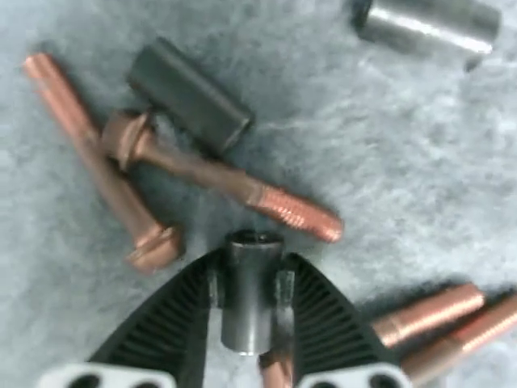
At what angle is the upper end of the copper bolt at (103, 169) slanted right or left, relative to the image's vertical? Left by 32 degrees.
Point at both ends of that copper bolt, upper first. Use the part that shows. (32, 55) and (165, 265)
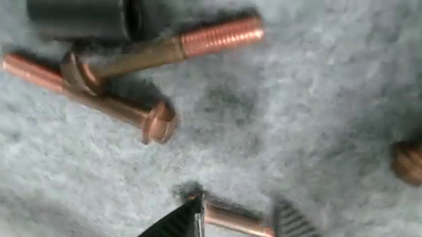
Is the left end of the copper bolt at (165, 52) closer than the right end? No.
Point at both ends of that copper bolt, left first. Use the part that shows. (66, 82) and (262, 23)
